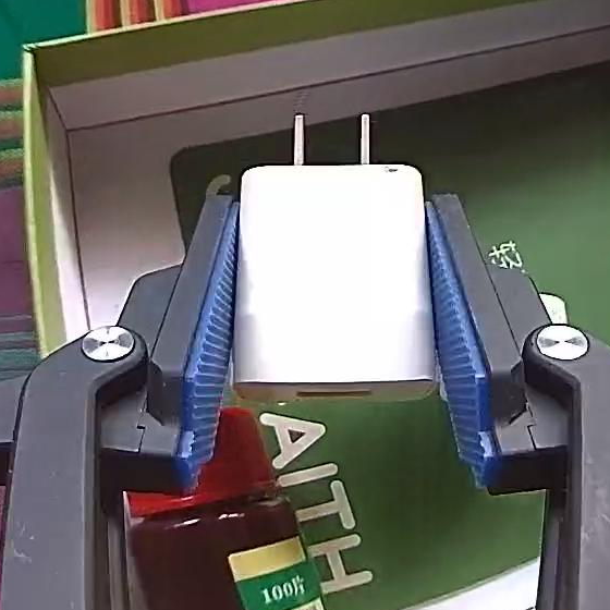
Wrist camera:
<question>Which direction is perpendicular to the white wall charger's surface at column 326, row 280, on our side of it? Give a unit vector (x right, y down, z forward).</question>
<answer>x=-0.08, y=-0.23, z=-0.97</answer>
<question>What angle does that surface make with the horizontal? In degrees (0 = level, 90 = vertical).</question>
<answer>9 degrees</answer>
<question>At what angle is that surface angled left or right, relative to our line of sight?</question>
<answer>left by 3 degrees</answer>
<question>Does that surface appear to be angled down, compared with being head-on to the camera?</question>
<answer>no</answer>
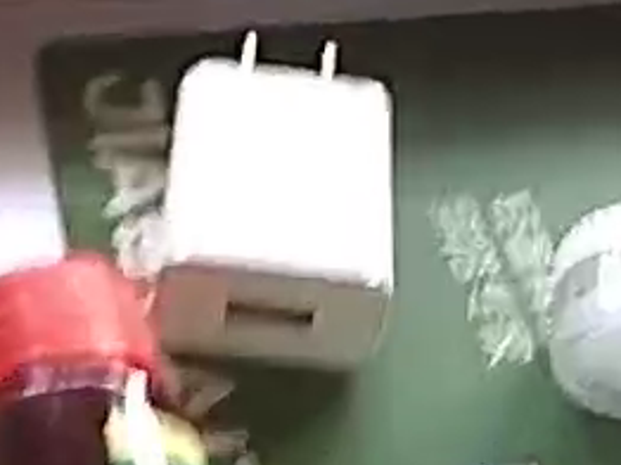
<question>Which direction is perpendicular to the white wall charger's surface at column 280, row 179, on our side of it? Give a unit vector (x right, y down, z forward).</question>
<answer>x=0.15, y=-0.65, z=-0.74</answer>
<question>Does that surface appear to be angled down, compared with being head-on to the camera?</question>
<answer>no</answer>
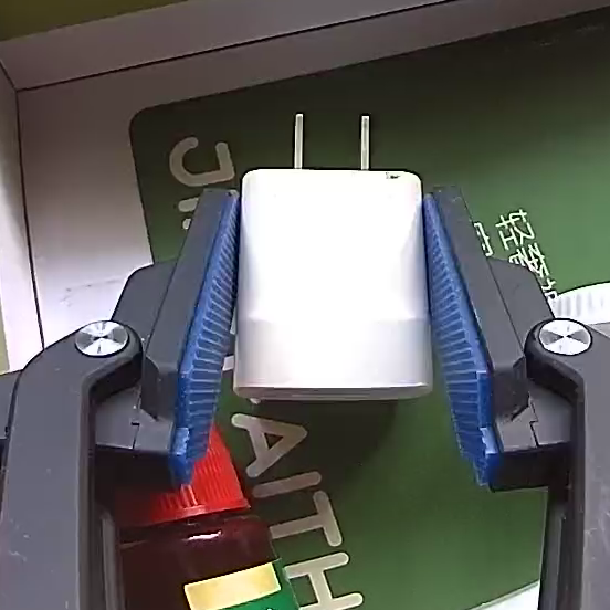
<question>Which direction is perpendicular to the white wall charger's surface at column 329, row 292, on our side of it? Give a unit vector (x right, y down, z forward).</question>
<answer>x=0.04, y=-0.24, z=-0.97</answer>
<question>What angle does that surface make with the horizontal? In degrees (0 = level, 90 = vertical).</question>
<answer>1 degree</answer>
